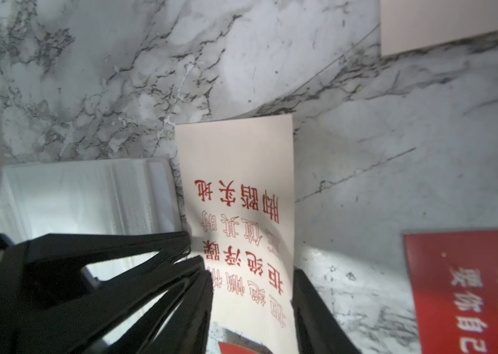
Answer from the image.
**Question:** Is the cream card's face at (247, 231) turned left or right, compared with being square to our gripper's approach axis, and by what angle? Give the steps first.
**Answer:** Normal (right, down, forward): [-0.45, 0.22, -0.87]
Fingers: [0.02, -0.47, 0.88]
Result: Left by 26 degrees.

